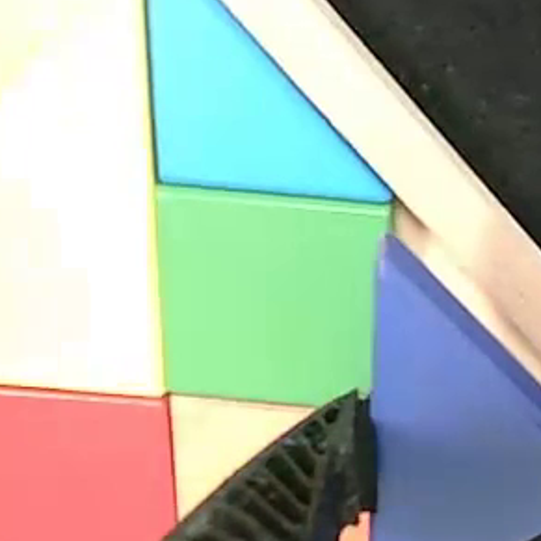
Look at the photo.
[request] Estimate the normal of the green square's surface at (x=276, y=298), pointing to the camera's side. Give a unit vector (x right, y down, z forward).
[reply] x=-0.23, y=0.35, z=-0.91
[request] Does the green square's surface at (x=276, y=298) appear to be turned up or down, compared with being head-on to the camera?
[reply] Down.
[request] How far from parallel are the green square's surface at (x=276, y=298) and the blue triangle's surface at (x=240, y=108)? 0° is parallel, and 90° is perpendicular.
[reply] 1 deg.
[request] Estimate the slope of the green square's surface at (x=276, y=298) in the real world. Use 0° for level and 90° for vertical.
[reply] 2 deg.
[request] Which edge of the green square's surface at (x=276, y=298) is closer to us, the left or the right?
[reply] The right edge.
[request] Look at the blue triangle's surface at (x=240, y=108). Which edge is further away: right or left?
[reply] The left edge.
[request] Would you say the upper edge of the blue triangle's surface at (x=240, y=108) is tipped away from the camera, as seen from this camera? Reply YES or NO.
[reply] NO
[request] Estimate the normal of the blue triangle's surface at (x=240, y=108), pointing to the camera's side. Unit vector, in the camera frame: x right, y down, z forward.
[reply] x=-0.22, y=0.35, z=-0.91
